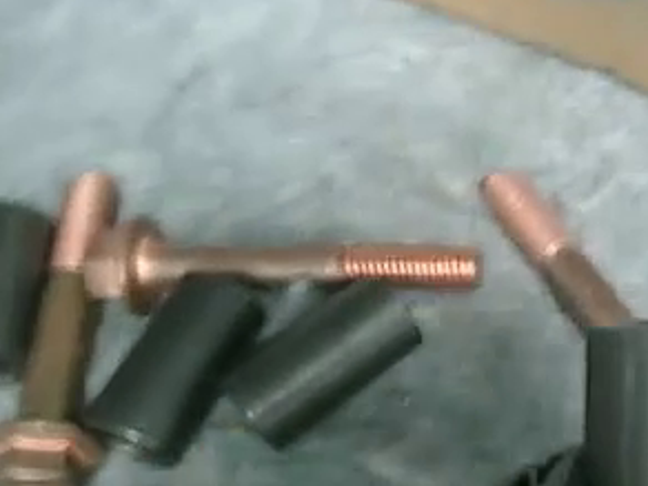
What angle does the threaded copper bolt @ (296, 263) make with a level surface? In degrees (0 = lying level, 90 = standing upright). 4 deg.
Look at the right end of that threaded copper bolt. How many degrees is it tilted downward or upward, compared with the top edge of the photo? 0 deg.
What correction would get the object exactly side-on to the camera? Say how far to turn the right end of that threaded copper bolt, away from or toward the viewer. Turn it away from the viewer by 12 deg.
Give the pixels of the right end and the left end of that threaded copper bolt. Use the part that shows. (480, 263) and (85, 263)
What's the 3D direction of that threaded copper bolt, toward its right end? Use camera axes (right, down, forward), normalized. [0.98, -0.01, -0.18]
